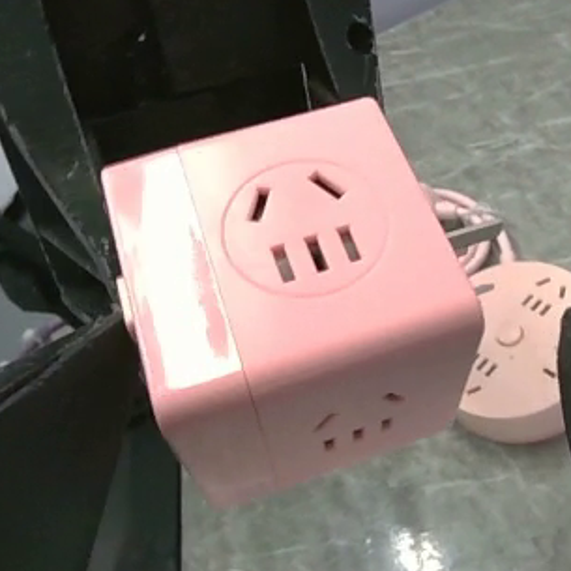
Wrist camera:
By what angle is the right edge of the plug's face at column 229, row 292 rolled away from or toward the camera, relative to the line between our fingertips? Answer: 1 deg away
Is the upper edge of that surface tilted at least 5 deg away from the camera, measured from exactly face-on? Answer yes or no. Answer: yes
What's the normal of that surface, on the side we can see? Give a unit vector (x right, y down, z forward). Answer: x=-0.08, y=-0.50, z=-0.86
